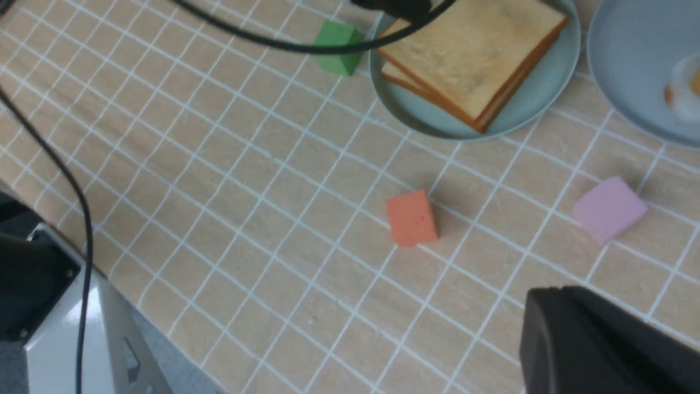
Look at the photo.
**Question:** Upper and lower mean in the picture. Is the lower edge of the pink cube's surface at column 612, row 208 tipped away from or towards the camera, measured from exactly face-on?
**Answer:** Towards

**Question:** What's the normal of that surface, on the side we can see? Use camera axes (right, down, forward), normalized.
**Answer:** [-0.33, -0.30, -0.90]

